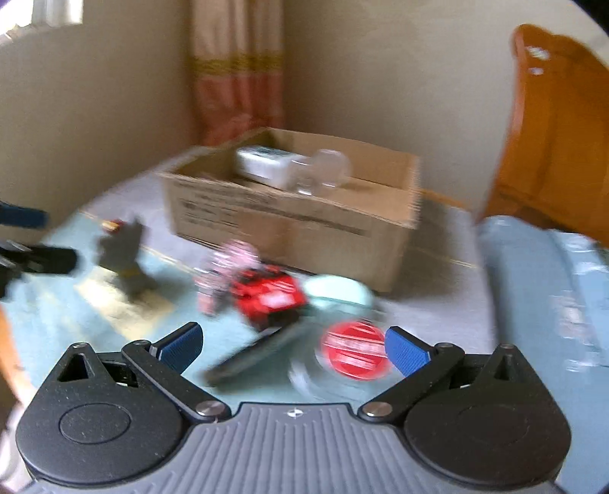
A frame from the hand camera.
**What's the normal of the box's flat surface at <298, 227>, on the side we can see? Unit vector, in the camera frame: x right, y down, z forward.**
[-0.34, 0.53, -0.78]

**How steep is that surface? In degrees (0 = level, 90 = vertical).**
88°.

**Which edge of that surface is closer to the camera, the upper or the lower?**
Upper.

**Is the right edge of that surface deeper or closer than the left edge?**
Closer.

